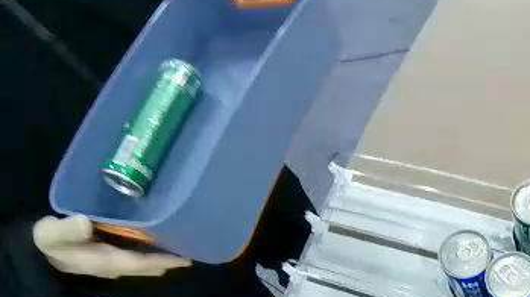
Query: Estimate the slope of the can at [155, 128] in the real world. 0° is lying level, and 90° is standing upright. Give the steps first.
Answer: Ends: lower [121, 192]; upper [192, 65]
Axis, upper to lower (right, down, forward): x=-0.38, y=0.82, z=-0.42
Up: x=-0.44, y=-0.54, z=-0.72
Result: 2 deg
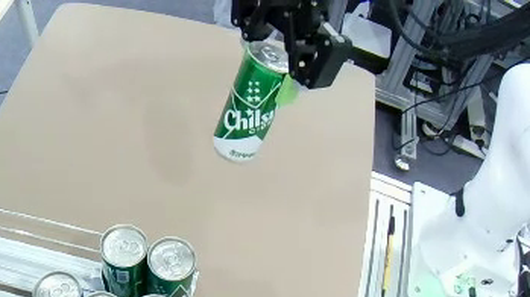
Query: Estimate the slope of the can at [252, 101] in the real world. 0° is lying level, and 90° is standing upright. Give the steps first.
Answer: Ends: lower [230, 159]; upper [272, 43]
Axis, upper to lower (right, down, forward): x=-0.33, y=0.75, z=0.57
Up: x=0.20, y=-0.61, z=-0.76
Result: 74 deg
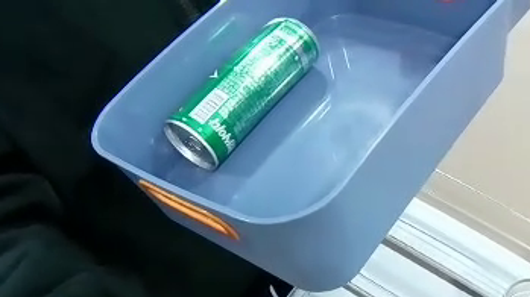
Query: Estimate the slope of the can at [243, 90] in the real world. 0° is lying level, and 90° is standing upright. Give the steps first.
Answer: Ends: upper [308, 28]; lower [182, 154]
Axis, lower to upper (right, down, forward): x=0.60, y=-0.69, z=0.42
Up: x=-0.25, y=-0.61, z=-0.76
Result: 3 deg
